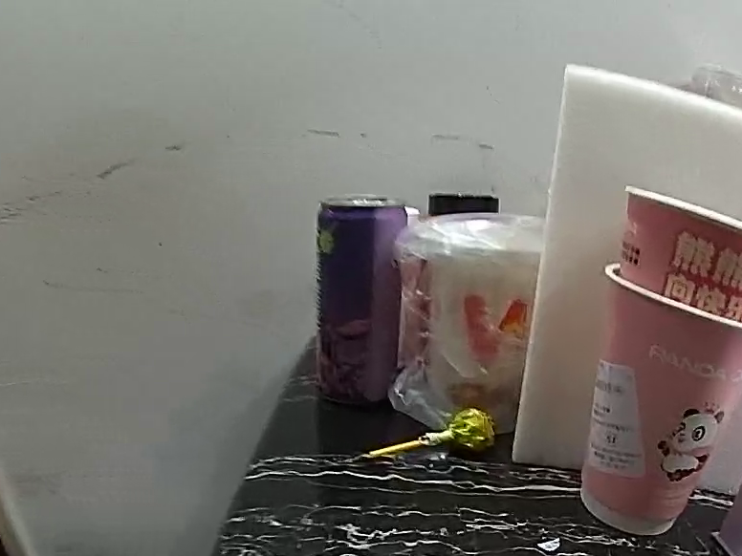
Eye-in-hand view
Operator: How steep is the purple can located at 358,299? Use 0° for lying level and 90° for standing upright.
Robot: 88 degrees
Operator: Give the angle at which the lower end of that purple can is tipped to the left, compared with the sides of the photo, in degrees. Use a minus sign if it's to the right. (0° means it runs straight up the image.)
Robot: 0
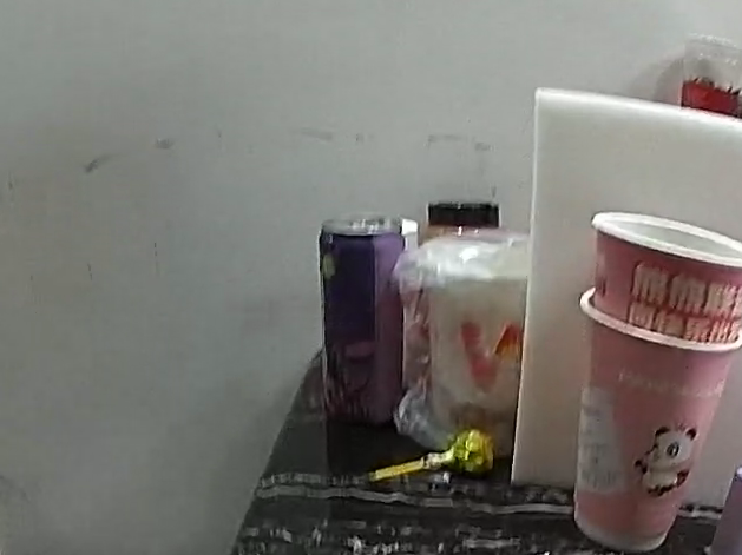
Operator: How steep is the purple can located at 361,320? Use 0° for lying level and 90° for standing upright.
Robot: 89 degrees
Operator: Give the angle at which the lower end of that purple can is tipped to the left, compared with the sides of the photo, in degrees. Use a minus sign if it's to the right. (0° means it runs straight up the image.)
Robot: 0
